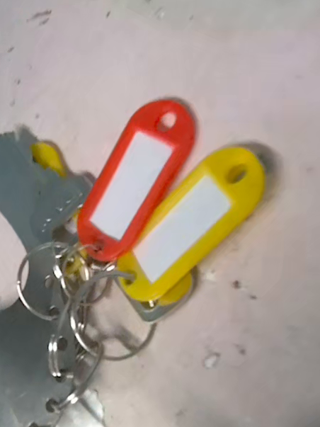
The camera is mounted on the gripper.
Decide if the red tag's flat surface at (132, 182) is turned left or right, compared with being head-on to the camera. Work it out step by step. Normal (right, down, forward): (-0.32, -0.27, -0.91)
Result: left
